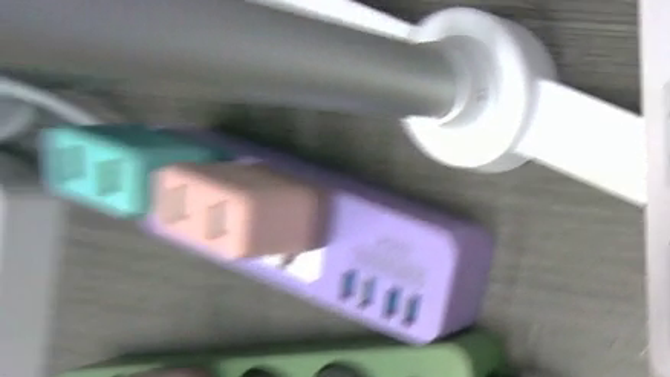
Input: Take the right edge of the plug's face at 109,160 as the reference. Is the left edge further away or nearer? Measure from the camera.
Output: Further away.
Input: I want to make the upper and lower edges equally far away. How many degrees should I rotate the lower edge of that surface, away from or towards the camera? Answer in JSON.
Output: {"turn": "towards", "degrees": 8}
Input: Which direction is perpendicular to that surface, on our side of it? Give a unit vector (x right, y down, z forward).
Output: [-0.60, 0.08, -0.80]
